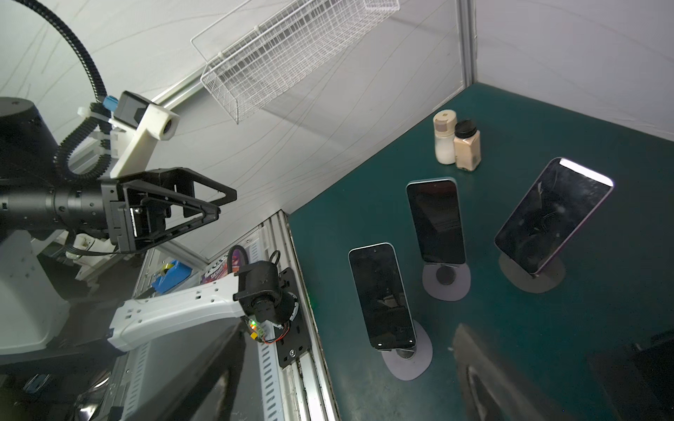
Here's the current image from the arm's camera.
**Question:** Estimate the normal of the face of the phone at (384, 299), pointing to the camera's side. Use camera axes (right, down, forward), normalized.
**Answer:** x=-0.36, y=0.12, z=-0.93

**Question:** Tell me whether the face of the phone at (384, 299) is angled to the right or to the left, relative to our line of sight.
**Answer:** left

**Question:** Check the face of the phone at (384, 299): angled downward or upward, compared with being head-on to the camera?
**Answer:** down

